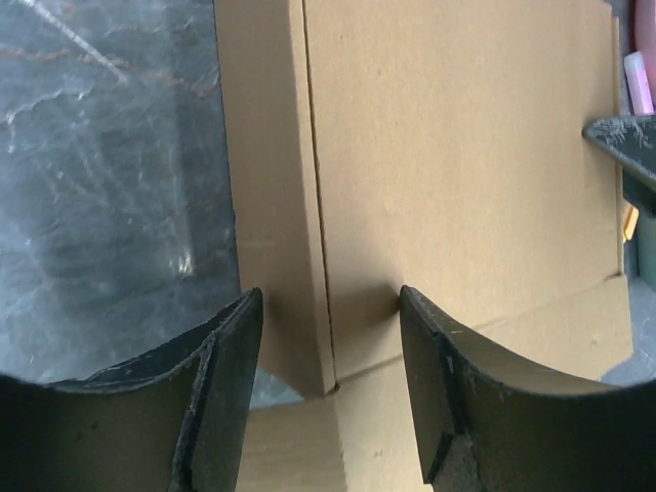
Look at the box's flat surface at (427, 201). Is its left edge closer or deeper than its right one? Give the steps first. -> Normal (right, down, forward): x=0.58, y=0.01, z=-0.82
Result: closer
